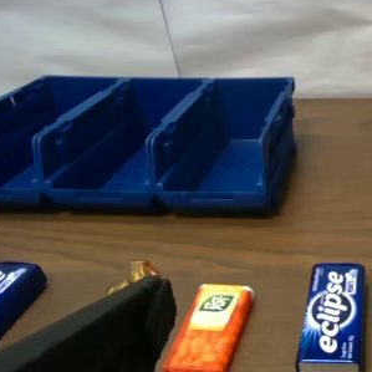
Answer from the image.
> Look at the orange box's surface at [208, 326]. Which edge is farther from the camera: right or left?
left
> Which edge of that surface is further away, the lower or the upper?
upper
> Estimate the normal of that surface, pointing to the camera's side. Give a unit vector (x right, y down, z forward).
x=-0.24, y=-0.80, z=-0.55
